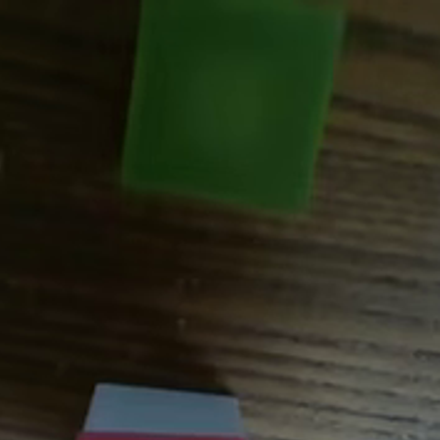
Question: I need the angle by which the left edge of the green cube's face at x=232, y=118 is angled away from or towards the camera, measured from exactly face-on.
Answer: 1 degree towards the camera

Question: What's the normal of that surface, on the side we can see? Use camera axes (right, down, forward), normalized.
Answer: [0.01, 0.12, -0.99]

